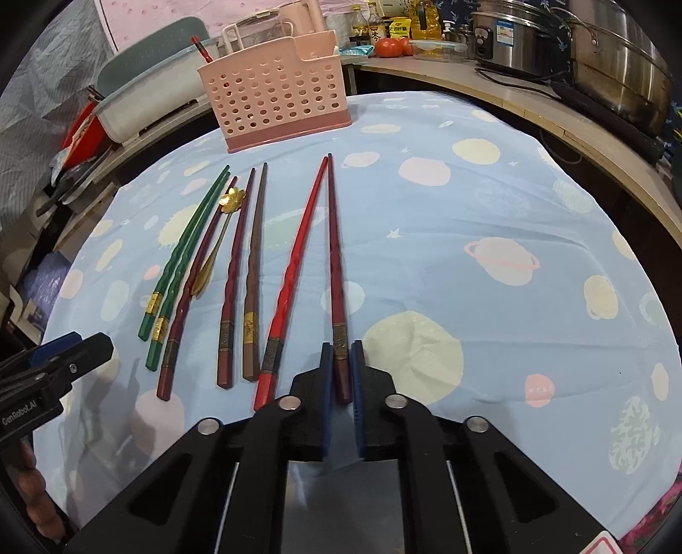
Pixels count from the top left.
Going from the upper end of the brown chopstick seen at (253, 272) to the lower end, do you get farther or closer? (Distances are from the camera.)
Closer.
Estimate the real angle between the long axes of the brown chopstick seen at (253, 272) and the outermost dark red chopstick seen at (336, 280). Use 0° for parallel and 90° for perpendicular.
7°.
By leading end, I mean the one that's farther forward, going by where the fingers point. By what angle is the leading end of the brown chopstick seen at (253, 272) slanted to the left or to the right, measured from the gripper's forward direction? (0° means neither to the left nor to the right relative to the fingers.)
12° to the left.
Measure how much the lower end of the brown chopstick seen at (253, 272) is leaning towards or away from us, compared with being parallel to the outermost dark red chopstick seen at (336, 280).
3° towards us.
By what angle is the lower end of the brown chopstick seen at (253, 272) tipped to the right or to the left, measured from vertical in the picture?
4° to the left.
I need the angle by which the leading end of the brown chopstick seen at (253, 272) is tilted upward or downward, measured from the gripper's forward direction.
37° upward.
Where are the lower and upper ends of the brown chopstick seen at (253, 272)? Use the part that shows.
(252, 381) and (266, 163)
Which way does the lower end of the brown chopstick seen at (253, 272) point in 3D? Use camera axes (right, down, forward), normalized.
x=0.17, y=0.75, z=-0.64
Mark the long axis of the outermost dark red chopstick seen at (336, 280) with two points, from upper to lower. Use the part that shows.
(329, 154) and (344, 405)
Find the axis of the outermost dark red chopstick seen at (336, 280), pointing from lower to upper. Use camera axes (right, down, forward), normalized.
x=-0.06, y=-0.77, z=0.64
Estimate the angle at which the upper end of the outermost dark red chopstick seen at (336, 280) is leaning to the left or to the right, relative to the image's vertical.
3° to the left.
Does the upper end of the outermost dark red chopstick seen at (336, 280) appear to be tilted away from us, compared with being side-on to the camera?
Yes.
